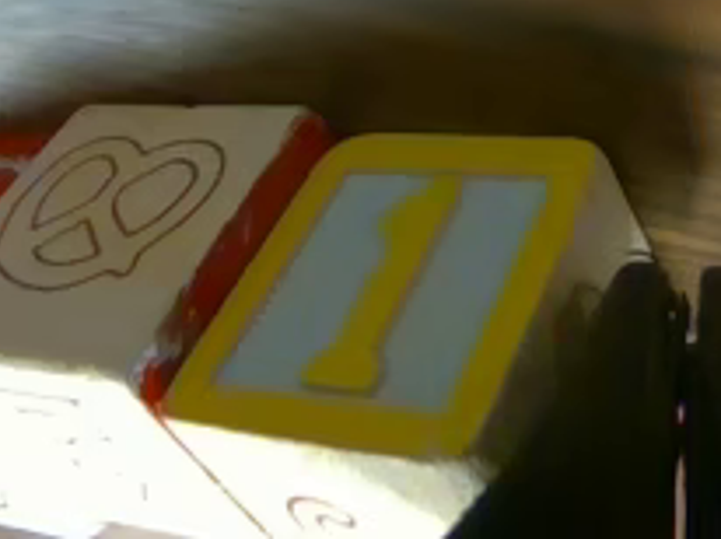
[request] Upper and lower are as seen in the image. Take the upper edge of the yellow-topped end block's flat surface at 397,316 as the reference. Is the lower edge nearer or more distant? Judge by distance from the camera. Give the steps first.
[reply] Normal (right, down, forward): x=-0.46, y=-0.58, z=-0.68
Result: Nearer.
